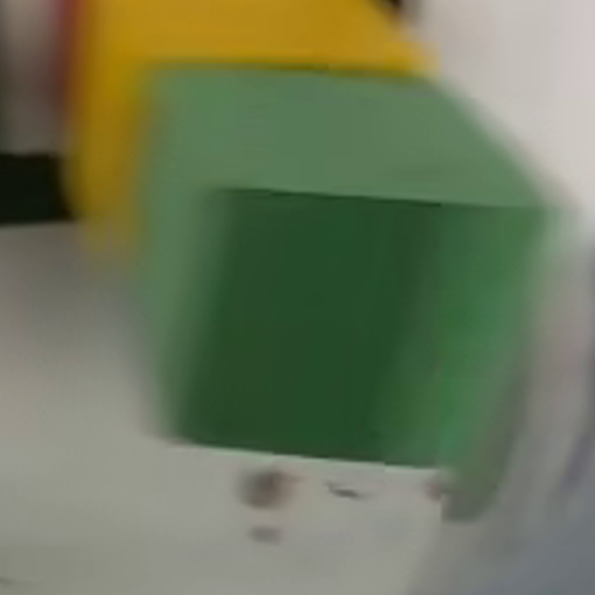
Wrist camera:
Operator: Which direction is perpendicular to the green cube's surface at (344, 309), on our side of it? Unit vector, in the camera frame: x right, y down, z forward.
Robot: [0.18, 0.54, -0.82]
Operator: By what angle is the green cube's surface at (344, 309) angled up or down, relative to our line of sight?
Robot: Down by 34°
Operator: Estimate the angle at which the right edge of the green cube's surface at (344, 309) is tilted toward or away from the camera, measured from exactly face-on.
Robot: Away from the camera by 14°
